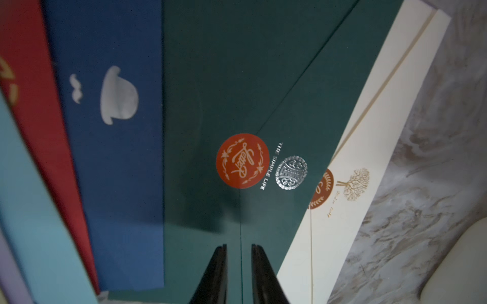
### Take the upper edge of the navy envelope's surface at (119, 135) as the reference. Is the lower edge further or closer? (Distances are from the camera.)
Further

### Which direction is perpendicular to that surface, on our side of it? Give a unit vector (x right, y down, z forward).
x=0.25, y=0.29, z=-0.92

